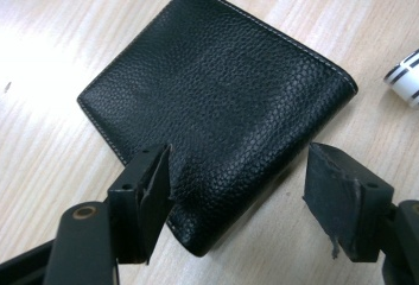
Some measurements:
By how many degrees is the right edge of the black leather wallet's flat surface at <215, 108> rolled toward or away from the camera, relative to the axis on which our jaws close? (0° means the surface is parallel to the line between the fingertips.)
toward by 18 degrees
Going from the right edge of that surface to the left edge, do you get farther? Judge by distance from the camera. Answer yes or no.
yes
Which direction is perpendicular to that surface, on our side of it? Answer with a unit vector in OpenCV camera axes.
(-0.34, -0.27, -0.90)
